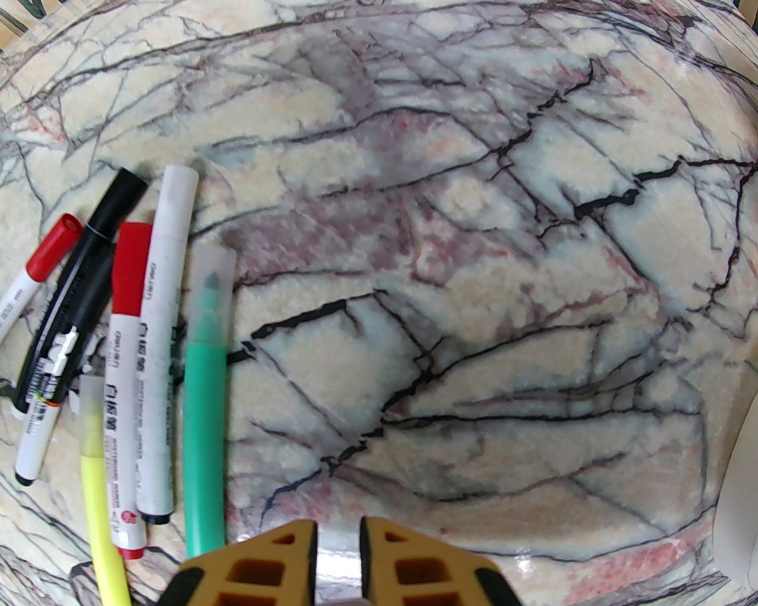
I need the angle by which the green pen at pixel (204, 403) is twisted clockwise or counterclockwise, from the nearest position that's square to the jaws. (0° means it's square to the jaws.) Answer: Clockwise by 3 degrees
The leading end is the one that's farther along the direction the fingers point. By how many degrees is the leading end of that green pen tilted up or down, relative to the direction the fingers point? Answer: Up by 54 degrees
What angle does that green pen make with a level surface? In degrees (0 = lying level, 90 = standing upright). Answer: 0 degrees
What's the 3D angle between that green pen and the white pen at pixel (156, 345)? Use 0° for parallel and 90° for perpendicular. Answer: 1 degree
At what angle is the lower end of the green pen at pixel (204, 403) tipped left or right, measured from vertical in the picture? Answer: Left by 1 degree
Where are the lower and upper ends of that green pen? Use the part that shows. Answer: (209, 558) and (216, 245)
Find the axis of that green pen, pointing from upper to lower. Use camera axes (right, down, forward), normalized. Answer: (-0.02, 0.99, -0.17)
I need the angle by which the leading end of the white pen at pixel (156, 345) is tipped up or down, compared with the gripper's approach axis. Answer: Up by 54 degrees
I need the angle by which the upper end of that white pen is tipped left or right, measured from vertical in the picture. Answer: Right by 4 degrees
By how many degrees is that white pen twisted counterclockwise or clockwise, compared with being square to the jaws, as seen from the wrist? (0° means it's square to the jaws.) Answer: Clockwise by 4 degrees
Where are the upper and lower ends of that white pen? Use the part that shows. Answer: (181, 166) and (158, 524)
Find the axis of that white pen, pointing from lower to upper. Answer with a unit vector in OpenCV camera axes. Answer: (0.03, -0.99, 0.16)
